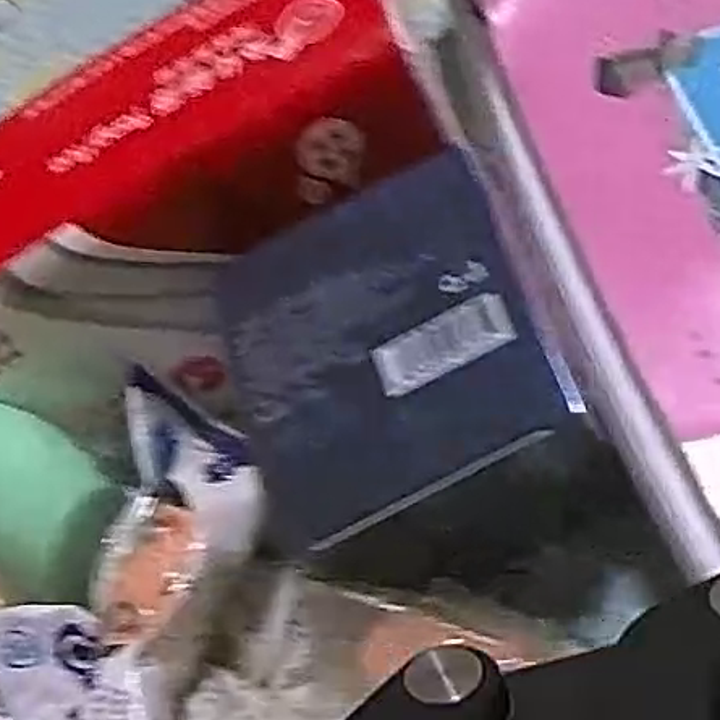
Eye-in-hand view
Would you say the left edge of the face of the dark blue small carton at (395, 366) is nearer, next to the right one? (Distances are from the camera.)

Nope

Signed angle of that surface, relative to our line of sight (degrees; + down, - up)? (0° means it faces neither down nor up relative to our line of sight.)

-22

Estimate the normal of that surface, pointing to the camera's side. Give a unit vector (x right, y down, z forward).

x=-0.41, y=-0.35, z=-0.84

